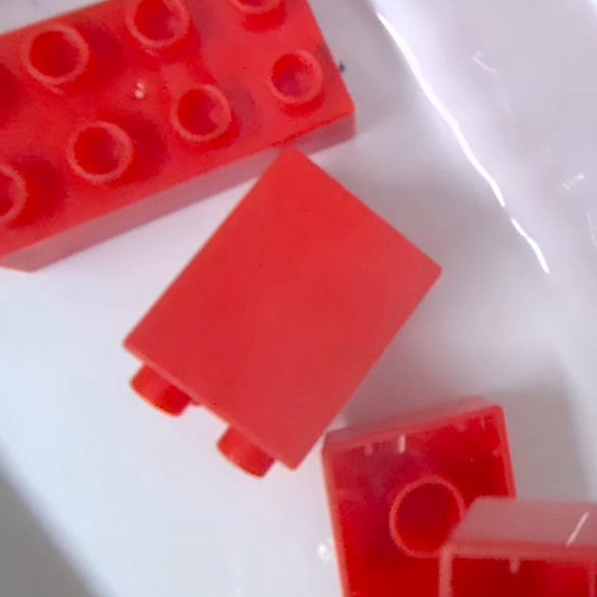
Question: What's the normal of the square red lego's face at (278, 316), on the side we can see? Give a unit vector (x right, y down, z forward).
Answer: x=-0.08, y=-0.03, z=-1.00

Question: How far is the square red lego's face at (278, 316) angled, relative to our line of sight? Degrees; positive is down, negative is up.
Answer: 0

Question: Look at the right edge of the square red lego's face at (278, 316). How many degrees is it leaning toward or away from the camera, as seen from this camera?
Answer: 6 degrees toward

